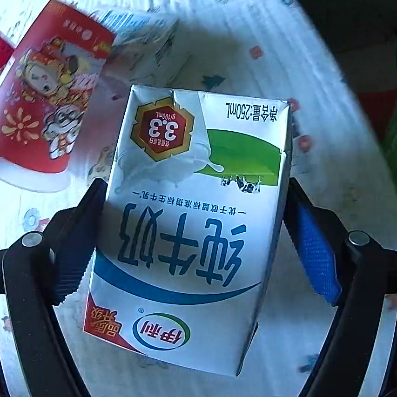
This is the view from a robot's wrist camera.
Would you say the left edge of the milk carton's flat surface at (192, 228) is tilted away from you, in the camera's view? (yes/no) yes
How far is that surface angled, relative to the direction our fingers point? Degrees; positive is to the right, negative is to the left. -12
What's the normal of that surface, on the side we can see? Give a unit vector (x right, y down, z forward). x=-0.15, y=-0.06, z=-0.99
